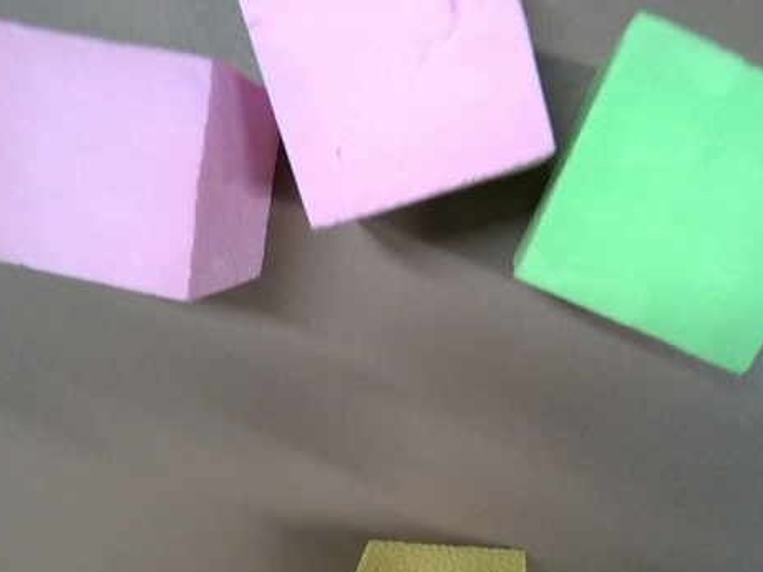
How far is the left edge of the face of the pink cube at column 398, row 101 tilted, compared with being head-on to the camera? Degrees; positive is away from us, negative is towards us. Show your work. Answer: Normal (right, down, forward): [-0.14, 0.11, -0.98]
Result: 6
